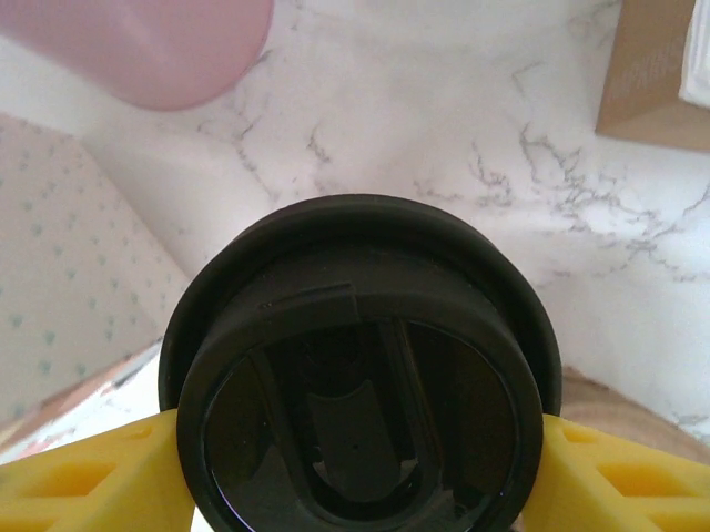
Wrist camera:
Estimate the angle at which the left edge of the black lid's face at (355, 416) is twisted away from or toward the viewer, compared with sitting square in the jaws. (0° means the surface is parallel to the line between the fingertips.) 0°
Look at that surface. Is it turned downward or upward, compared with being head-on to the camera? downward
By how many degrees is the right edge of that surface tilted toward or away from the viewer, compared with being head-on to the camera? 0°
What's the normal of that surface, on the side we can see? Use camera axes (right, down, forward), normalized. x=-0.01, y=0.24, z=-0.97
